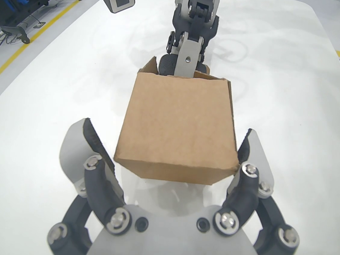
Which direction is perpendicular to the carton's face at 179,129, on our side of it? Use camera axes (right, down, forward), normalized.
[-0.02, -0.48, -0.88]
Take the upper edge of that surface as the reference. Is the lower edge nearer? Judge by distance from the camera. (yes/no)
yes
